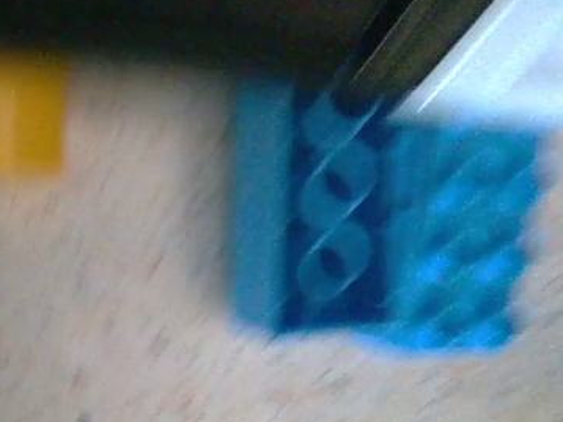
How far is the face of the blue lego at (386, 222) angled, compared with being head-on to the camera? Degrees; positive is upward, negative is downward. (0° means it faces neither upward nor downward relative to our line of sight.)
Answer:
-3
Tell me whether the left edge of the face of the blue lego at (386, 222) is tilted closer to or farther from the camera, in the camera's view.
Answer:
Closer.
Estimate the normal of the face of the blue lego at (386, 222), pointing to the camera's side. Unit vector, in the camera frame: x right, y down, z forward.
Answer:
(0.52, 0.02, -0.86)
